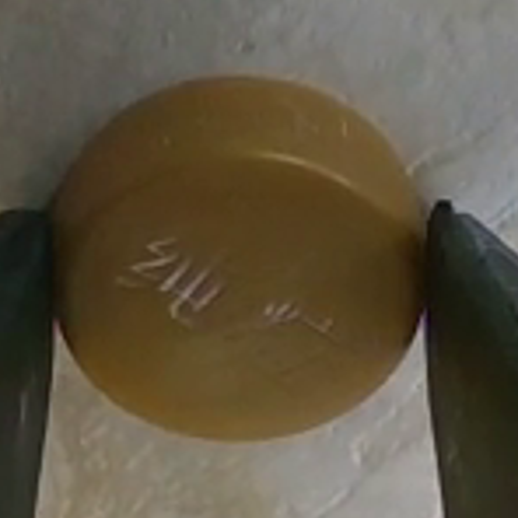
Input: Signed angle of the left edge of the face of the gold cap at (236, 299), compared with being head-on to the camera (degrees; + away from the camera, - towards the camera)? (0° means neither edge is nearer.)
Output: 0
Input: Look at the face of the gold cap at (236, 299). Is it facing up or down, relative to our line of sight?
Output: down
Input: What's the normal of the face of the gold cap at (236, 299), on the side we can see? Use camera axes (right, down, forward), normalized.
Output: x=0.01, y=0.54, z=-0.84
